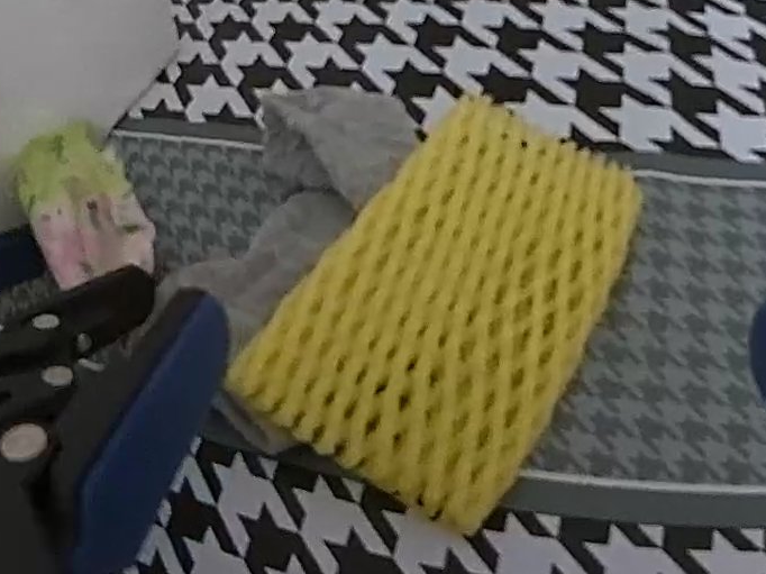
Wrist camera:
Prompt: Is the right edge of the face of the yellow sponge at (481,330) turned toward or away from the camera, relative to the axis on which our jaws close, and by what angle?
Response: Away by 8 degrees.

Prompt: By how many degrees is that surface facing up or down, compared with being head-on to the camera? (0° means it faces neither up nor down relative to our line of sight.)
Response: Up by 21 degrees.

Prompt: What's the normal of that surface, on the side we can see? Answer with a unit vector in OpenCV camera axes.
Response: x=0.01, y=-0.42, z=-0.91

